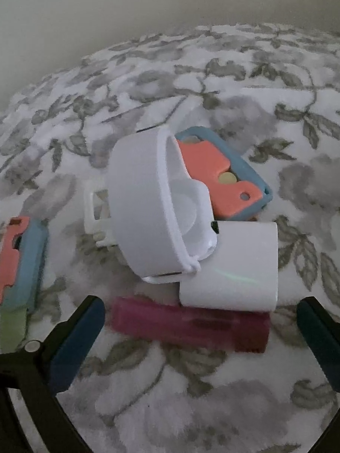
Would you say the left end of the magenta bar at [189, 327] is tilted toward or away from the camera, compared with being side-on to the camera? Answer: Away
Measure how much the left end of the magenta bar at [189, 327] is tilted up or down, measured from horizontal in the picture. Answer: 8° up
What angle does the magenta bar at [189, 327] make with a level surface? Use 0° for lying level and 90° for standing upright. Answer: 0°
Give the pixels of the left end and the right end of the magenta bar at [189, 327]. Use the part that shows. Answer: [111, 312] and [269, 335]
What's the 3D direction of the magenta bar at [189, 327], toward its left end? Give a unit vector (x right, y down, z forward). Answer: x=-0.95, y=-0.06, z=0.30
